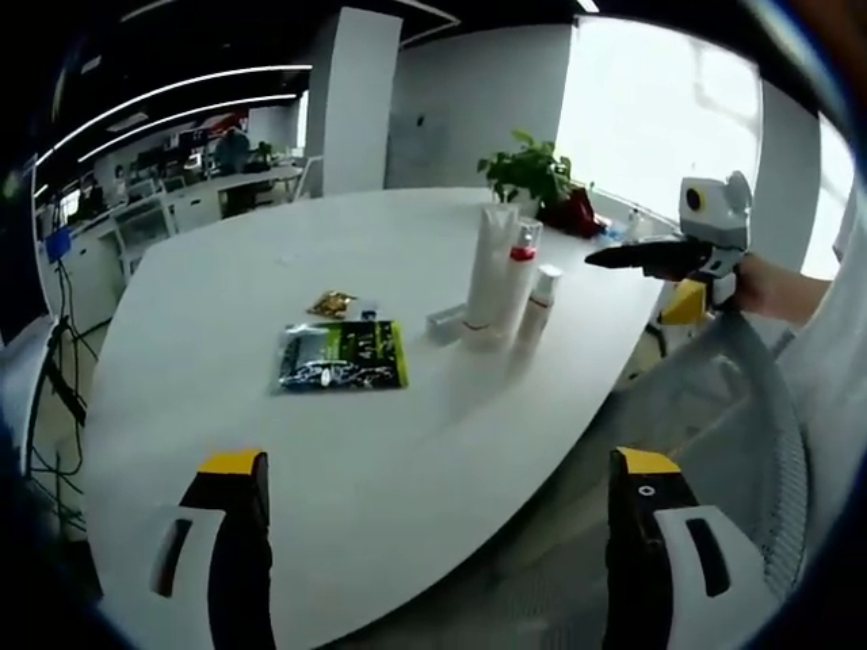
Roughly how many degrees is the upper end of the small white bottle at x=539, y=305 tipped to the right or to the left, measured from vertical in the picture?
Right by 17 degrees.

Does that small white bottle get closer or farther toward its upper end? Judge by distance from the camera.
Closer.

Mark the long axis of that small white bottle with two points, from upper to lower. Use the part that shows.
x=551, y=265 and x=526, y=345

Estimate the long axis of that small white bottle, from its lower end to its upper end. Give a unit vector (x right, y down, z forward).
x=0.11, y=-0.84, z=-0.53

